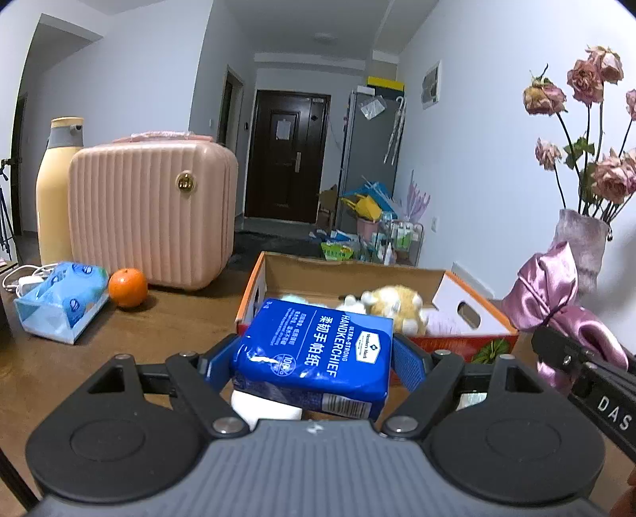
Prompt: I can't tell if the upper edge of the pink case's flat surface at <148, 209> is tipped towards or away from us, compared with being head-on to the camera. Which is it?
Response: Towards

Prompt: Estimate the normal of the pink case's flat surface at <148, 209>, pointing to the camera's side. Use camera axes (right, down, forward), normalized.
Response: x=0.04, y=0.30, z=-0.95

